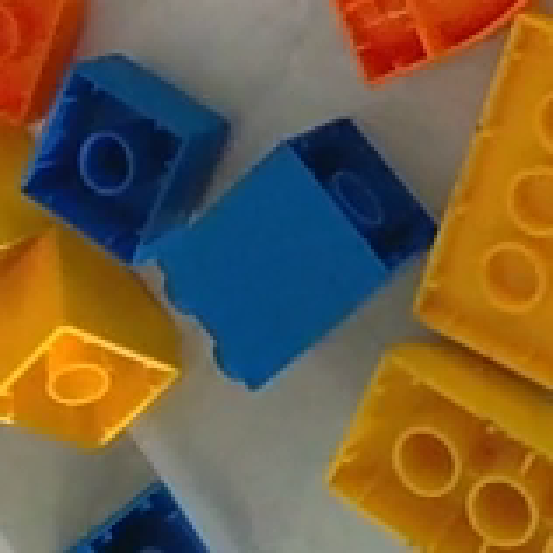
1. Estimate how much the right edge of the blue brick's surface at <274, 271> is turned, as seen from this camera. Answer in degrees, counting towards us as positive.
26
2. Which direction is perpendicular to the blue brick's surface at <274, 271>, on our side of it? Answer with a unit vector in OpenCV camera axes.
[-0.42, 0.26, -0.87]
